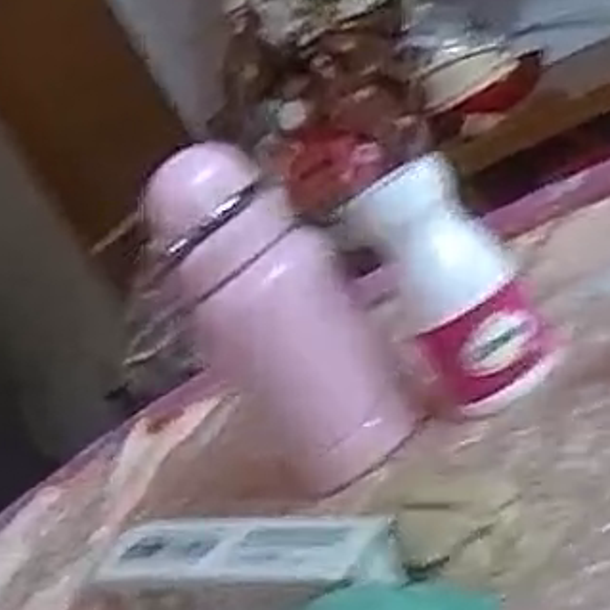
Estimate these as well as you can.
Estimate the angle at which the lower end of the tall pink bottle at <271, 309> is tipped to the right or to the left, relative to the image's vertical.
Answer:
to the right by 34°
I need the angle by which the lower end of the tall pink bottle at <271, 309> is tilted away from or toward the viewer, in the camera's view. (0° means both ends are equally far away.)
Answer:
away from the viewer by 4°
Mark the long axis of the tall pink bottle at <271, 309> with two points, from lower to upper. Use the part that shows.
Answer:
<377, 462> and <170, 156>
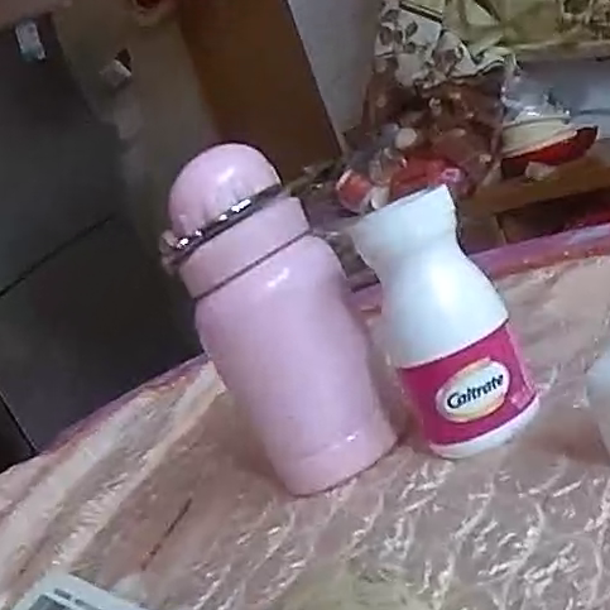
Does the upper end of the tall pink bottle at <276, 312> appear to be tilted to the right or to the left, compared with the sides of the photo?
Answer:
to the left
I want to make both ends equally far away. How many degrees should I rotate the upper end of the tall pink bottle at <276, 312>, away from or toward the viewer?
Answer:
turn it away from the viewer by 4°
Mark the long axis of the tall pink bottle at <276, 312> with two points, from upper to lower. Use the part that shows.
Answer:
<209, 149> and <354, 474>
